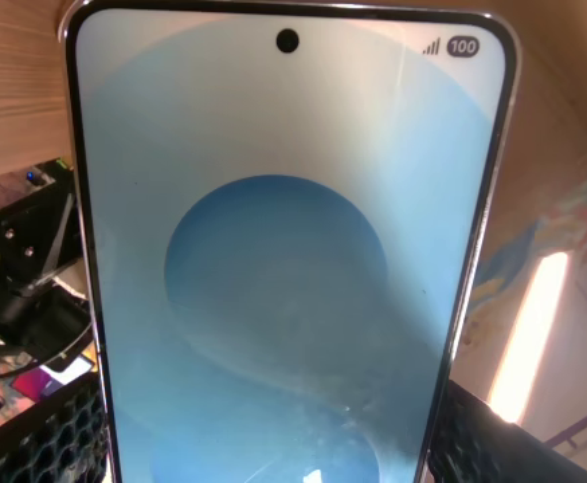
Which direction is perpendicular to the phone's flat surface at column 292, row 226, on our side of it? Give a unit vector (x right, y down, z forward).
[0.00, 0.34, -0.94]
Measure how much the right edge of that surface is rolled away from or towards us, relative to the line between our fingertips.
2° towards us
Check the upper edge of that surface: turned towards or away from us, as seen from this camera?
towards us
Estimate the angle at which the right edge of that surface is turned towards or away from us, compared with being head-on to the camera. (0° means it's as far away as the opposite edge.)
0°
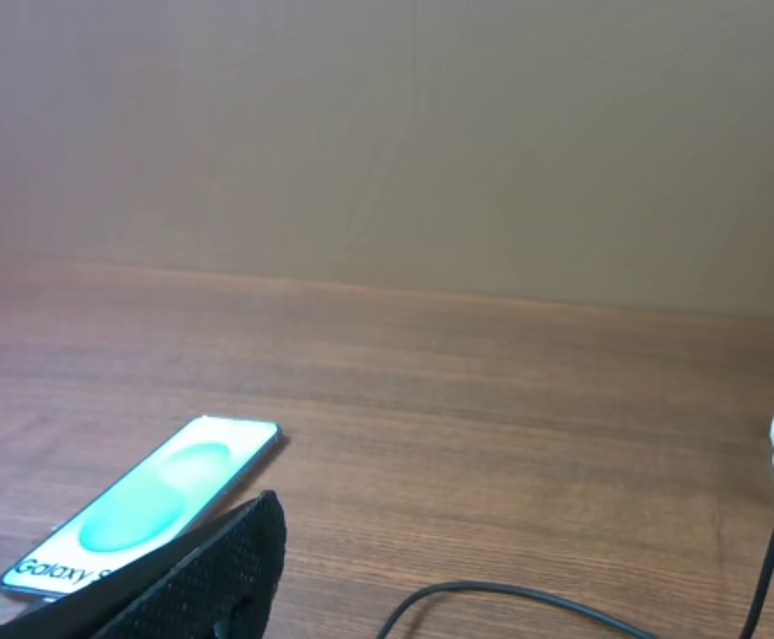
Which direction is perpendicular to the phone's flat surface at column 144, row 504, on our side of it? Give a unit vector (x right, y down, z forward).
[-0.10, -0.90, -0.42]
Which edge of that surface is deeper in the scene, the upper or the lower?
the upper edge
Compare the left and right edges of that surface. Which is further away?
the left edge
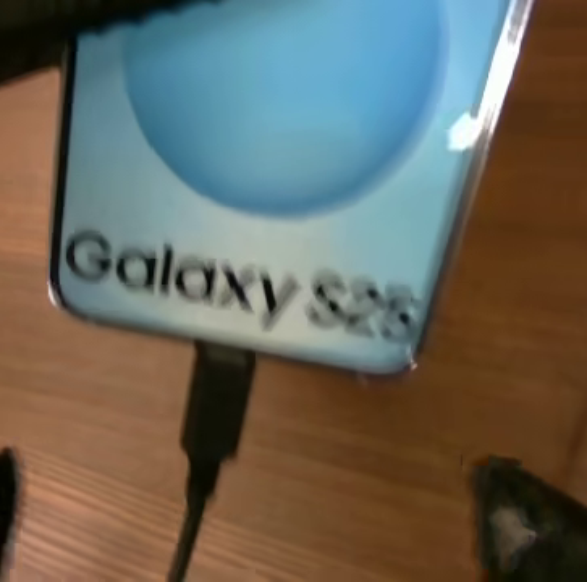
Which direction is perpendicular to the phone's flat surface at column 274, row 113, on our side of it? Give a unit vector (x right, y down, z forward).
[-0.01, 0.25, -0.97]
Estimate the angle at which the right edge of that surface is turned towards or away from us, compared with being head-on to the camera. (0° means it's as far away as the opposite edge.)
3° towards us
